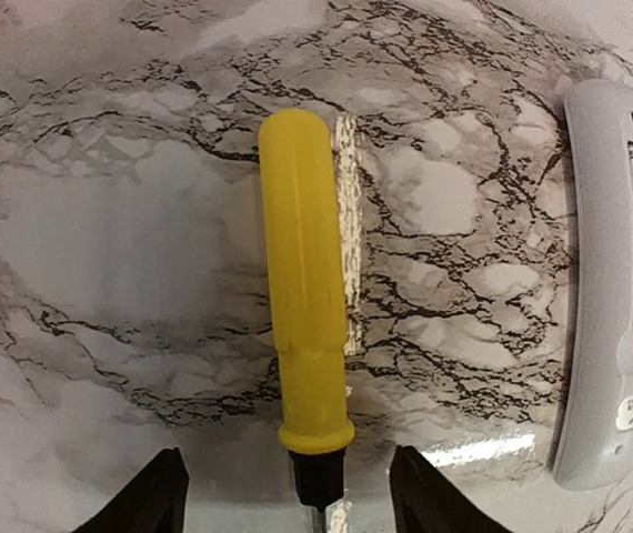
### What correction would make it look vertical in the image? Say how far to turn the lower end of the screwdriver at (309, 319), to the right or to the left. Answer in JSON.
{"turn": "left", "degrees": 4}

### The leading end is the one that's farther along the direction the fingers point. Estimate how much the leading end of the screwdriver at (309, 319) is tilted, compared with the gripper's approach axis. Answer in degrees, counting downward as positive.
-69

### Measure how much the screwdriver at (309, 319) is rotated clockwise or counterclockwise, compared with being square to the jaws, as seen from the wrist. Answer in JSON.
{"direction": "CCW", "degrees": 3}

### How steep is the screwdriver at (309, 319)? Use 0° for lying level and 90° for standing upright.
1 deg

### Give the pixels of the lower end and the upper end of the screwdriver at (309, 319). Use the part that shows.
(320, 531) and (293, 109)

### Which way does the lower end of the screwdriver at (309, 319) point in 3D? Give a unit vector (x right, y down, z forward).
x=0.07, y=1.00, z=0.03

